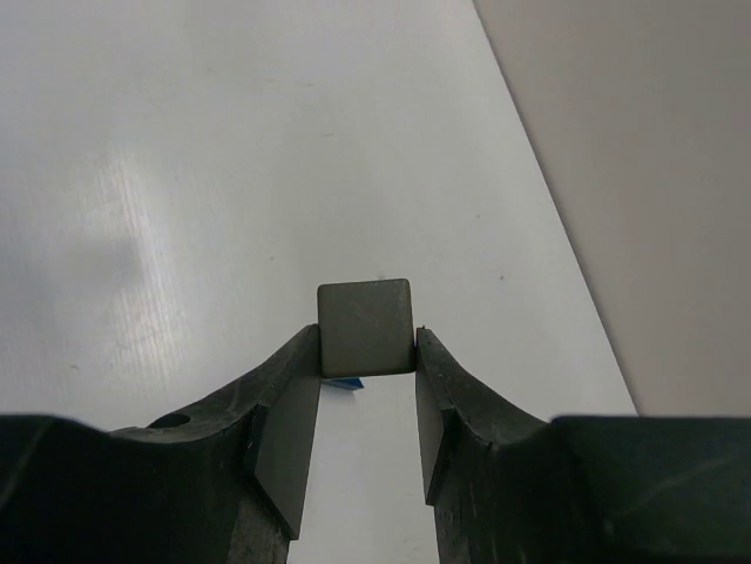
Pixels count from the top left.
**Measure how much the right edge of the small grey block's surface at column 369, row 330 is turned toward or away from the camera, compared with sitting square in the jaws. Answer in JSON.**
{"direction": "away", "degrees": 1}

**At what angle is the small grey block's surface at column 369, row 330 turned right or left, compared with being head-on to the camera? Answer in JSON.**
{"direction": "left", "degrees": 2}

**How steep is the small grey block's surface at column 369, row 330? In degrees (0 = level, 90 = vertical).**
27 degrees

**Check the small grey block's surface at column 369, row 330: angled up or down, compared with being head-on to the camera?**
up

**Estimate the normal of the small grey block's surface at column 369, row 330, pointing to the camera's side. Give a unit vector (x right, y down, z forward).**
x=-0.02, y=-0.25, z=-0.97

